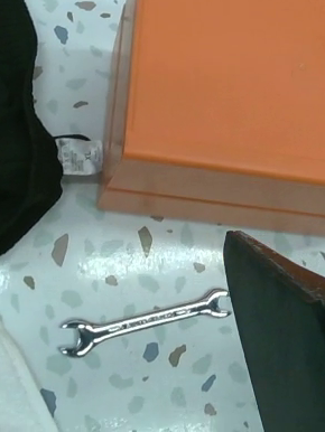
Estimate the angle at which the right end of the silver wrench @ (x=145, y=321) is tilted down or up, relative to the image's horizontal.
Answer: 15° up
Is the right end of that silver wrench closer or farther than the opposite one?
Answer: farther
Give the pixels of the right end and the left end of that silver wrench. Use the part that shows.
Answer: (x=230, y=298) and (x=58, y=343)
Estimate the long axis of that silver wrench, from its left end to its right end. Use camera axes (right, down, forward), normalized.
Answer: (0.94, -0.20, 0.29)
